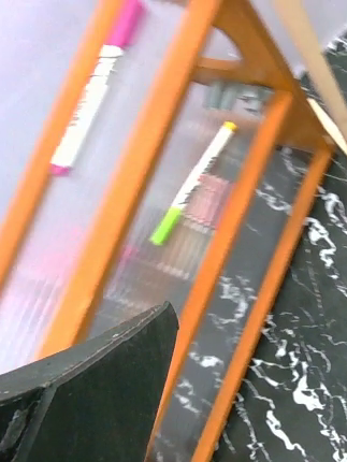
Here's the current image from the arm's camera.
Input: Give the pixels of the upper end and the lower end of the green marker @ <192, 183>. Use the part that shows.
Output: <231, 121> and <154, 244>
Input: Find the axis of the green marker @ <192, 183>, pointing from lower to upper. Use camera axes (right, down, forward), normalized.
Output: x=0.52, y=-0.85, z=-0.11
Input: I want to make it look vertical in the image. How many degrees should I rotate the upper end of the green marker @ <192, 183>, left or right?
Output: turn it left by 32°
